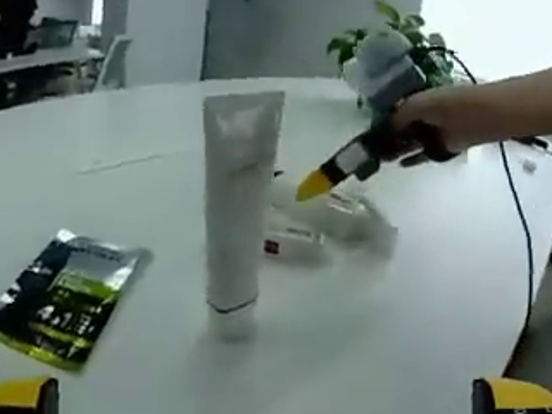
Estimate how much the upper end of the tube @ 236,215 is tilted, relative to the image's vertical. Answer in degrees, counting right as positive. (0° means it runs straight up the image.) 3
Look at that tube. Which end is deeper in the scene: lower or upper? lower
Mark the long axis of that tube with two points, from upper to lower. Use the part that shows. 244,89 and 230,340
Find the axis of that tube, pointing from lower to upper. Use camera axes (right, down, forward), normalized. [0.10, -0.89, -0.45]
